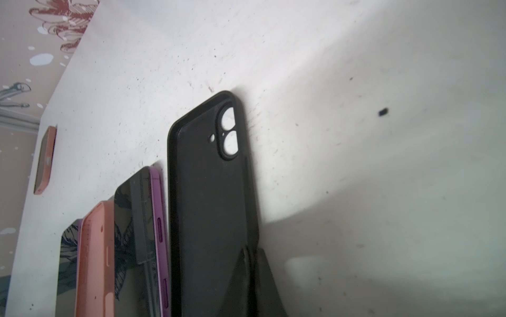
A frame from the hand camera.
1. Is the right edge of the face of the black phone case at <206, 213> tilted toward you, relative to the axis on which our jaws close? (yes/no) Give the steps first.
Normal (right, down, forward): x=-0.55, y=-0.14, z=-0.82
Line between the fingertips: x=1.00, y=0.00, z=0.01
Result: Yes.
